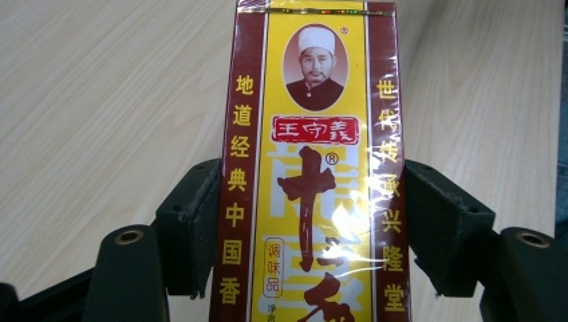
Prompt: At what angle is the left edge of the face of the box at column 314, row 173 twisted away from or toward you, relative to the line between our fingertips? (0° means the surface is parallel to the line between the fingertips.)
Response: 0 deg

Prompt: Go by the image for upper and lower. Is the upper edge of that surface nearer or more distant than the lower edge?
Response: more distant

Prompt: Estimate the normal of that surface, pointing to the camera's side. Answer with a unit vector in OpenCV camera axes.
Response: (0.00, -0.24, -0.97)

